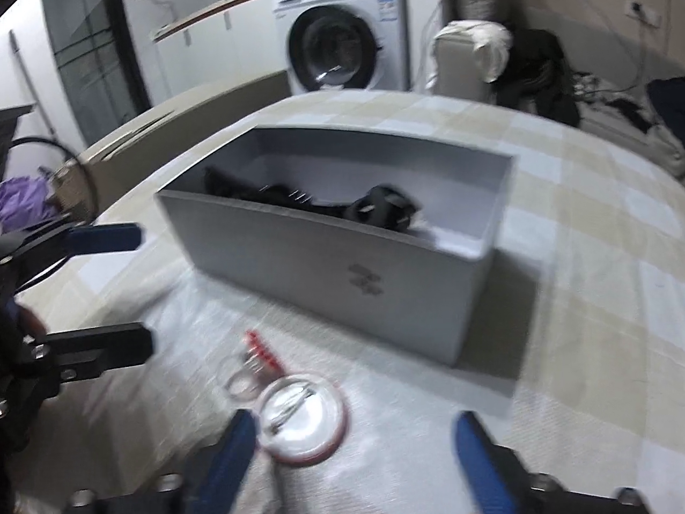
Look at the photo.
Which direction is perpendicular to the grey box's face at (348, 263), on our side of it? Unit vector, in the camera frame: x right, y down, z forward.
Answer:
x=-0.50, y=0.60, z=-0.63
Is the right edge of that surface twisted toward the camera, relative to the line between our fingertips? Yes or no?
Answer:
yes
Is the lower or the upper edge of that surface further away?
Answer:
lower
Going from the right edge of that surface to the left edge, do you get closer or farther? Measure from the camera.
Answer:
farther
